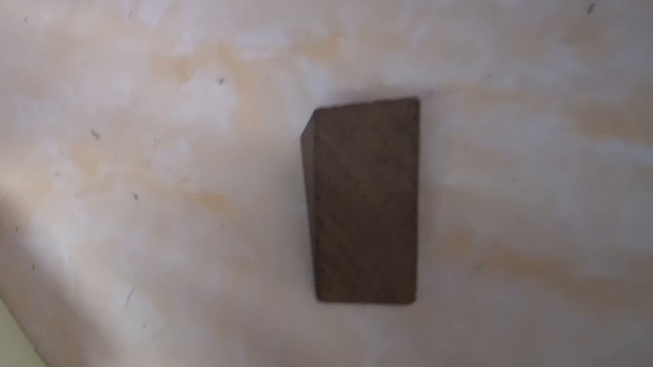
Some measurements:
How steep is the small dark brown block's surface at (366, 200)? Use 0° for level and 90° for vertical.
22°
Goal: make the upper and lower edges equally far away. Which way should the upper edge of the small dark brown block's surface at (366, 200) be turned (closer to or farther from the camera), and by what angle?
turn it 10° farther from the camera
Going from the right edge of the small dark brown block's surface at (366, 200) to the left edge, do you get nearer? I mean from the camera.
yes
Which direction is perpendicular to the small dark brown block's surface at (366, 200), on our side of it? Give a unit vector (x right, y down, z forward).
x=0.21, y=0.13, z=-0.97
